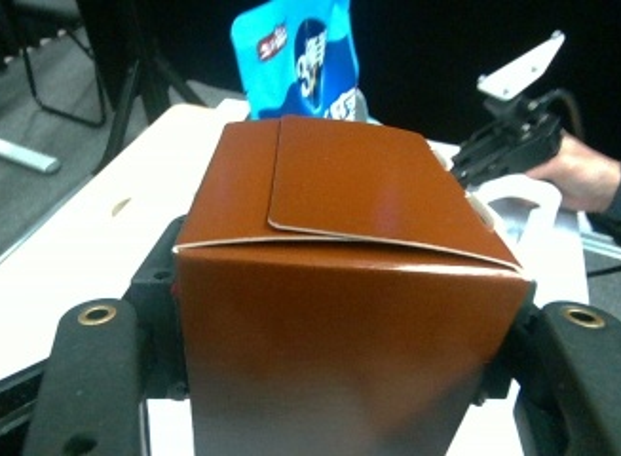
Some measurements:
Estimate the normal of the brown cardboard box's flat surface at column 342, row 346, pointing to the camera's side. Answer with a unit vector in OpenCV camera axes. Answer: (0.06, 0.50, -0.86)
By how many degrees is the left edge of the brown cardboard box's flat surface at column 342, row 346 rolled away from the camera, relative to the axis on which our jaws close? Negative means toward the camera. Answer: 1
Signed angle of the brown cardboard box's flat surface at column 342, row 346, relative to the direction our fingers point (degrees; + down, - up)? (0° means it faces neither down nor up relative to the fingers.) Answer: 13
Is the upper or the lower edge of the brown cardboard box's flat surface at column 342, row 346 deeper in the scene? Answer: Lower
